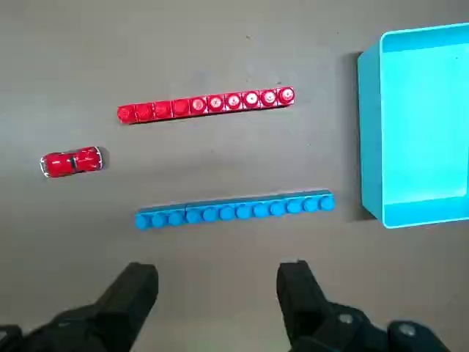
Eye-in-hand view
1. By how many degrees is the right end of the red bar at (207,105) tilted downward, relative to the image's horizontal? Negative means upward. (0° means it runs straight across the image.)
-6
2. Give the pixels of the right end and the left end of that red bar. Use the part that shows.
(295,95) and (117,115)
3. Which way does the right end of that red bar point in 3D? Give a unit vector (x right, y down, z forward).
[0.99, -0.11, -0.02]
